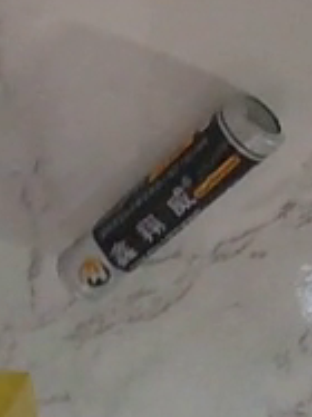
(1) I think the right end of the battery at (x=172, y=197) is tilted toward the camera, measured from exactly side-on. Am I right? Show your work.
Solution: Ends: right (x=270, y=110); left (x=70, y=287)
Axis, left to right (right, down, forward): x=0.64, y=-0.56, z=-0.52
Result: yes
